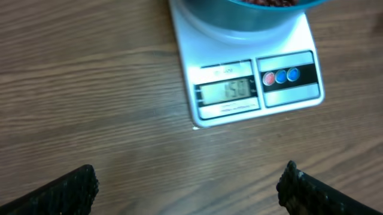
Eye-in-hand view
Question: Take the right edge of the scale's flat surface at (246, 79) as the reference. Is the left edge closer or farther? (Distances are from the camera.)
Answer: Closer.

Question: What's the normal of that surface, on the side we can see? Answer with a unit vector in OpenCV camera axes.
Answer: (0.09, -0.07, -0.99)

